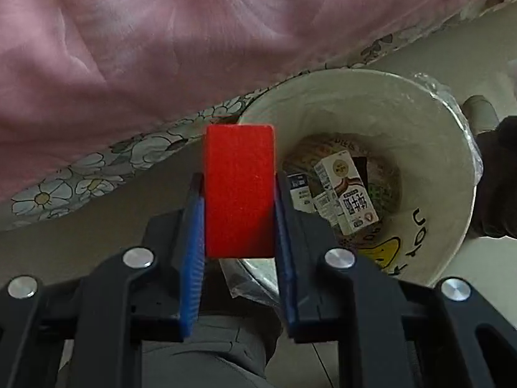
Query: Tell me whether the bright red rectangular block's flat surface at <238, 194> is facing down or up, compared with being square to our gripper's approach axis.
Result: Up
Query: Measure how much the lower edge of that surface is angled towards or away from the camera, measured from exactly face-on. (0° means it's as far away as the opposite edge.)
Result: Towards by 1 deg
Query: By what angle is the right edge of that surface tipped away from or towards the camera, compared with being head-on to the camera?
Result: Away by 2 deg
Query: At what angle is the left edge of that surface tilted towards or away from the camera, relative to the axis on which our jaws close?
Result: Towards by 2 deg
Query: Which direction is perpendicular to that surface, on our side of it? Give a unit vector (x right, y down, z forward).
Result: x=0.09, y=-0.02, z=-1.00
